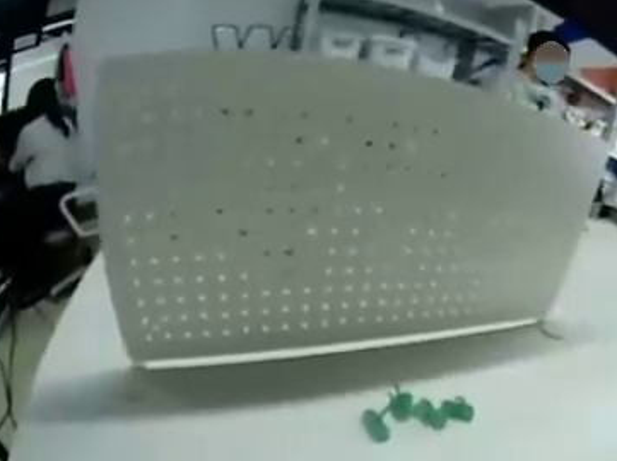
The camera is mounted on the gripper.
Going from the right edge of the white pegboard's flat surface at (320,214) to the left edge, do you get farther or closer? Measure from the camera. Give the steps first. Normal (right, down, forward): [0.20, 0.37, -0.91]
Result: Closer.
